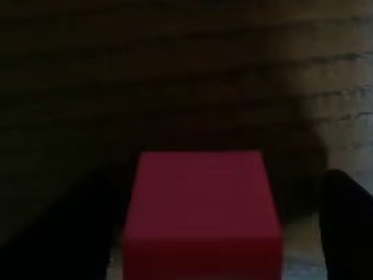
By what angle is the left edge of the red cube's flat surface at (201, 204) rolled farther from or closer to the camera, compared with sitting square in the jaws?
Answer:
1 degree farther from the camera
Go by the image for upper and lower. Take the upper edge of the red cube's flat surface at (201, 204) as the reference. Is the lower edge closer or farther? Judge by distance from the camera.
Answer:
closer
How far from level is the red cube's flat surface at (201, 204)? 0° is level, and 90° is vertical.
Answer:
88 degrees
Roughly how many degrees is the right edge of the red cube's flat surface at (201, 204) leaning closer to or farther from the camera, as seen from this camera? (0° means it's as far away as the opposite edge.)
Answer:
0 degrees
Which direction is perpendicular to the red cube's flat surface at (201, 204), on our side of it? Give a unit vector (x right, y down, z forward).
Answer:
[-0.01, -0.86, -0.51]
